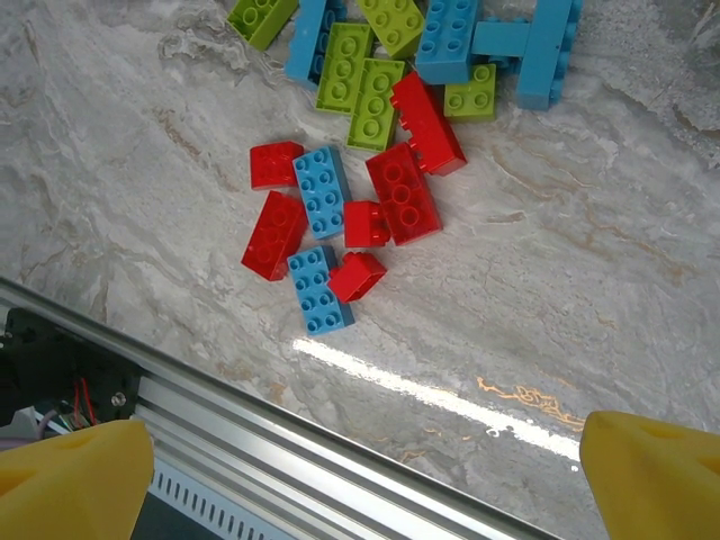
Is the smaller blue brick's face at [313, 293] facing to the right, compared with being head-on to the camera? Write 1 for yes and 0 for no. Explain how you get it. Normal (right, down, forward): [-0.37, 0.05, -0.93]
Result: 0
